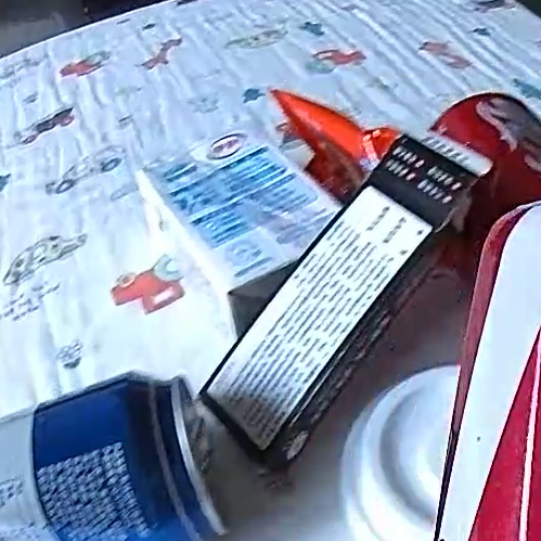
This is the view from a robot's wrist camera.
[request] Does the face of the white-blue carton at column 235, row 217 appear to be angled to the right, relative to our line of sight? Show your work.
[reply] Normal (right, down, forward): x=-0.15, y=-0.73, z=-0.66
Result: no
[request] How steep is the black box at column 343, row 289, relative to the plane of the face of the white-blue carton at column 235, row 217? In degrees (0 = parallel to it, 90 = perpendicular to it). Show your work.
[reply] Ends: upper column 461, row 139; lower column 238, row 448
Axis, lower to upper (right, down, forward): x=0.59, y=-0.81, z=-0.03
Other normal: x=-0.15, y=-0.73, z=-0.66
Result: 32 degrees
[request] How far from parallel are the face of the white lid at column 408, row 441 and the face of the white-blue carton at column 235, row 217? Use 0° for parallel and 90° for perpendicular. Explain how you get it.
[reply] Normal (right, down, forward): x=-0.11, y=-0.69, z=-0.72
Other normal: x=-0.15, y=-0.73, z=-0.66
Result: 4 degrees
